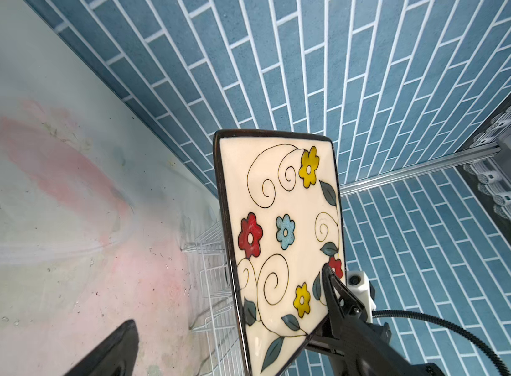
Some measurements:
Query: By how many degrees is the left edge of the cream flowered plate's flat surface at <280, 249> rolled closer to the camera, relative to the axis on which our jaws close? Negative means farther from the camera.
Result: 39
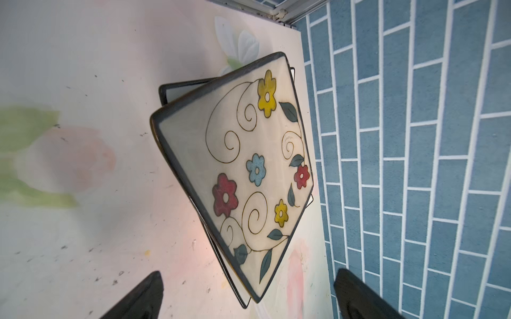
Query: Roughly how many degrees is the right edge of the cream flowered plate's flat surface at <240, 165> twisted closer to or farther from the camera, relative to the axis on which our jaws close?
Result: Farther from the camera by 51 deg
